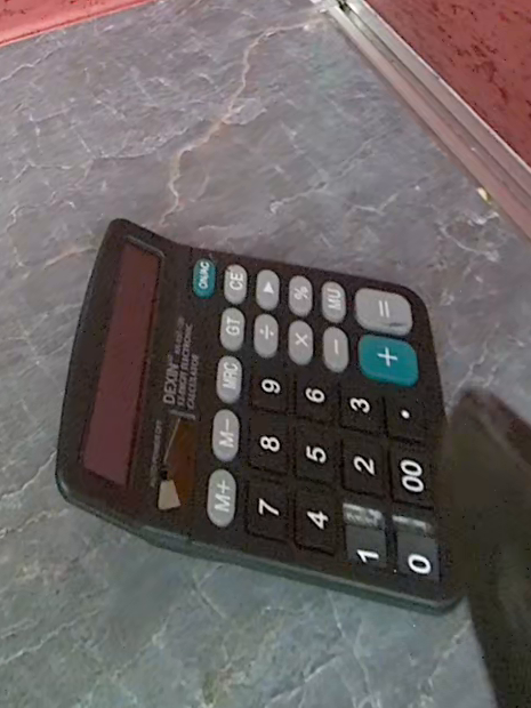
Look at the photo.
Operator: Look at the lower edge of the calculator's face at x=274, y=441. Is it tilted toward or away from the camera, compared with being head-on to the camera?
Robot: Toward.
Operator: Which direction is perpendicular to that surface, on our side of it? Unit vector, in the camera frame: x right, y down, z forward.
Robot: (0.14, -0.50, -0.85)
